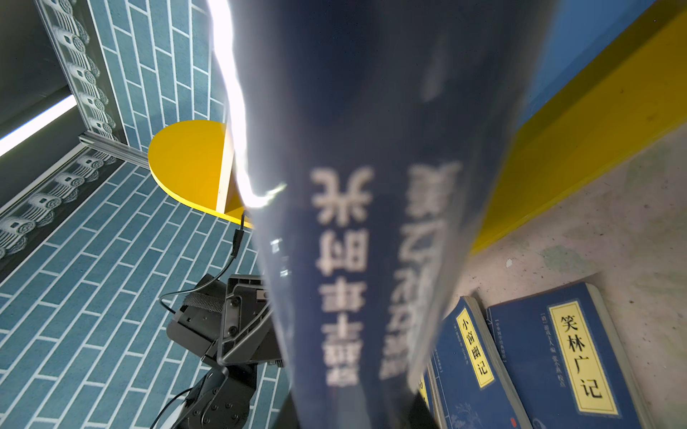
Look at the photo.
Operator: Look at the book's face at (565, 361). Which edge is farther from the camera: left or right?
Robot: The left edge.
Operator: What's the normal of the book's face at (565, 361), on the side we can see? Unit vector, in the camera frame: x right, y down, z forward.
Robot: (-0.93, -0.31, -0.19)
